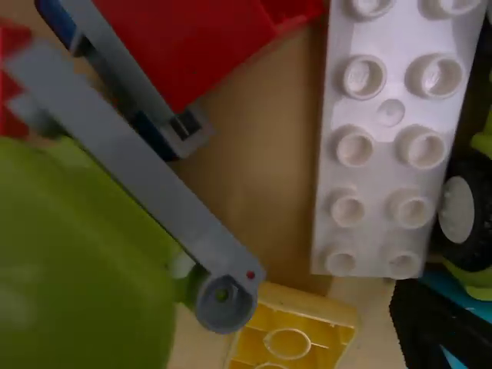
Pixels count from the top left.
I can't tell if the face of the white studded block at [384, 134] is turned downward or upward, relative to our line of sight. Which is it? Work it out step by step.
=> Normal (right, down, forward): [-0.11, 0.36, -0.93]
Result: Down
